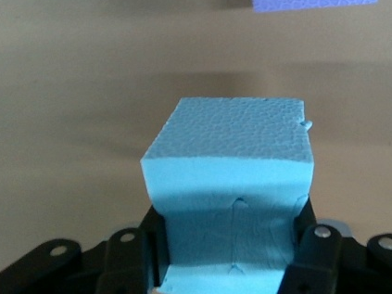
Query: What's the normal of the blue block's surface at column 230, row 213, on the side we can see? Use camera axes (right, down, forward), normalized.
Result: [-0.18, 0.47, -0.86]
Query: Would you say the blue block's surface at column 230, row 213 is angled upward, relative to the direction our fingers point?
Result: No
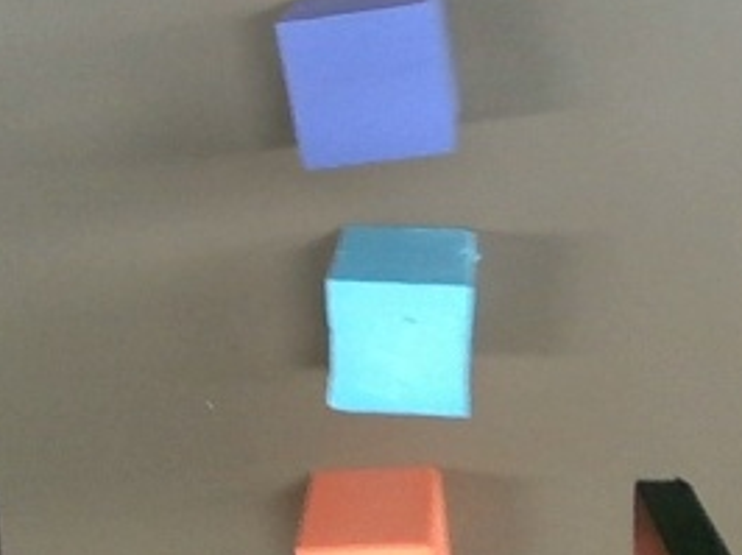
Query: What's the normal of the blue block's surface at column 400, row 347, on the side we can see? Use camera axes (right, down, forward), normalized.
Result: [-0.14, 0.40, -0.91]
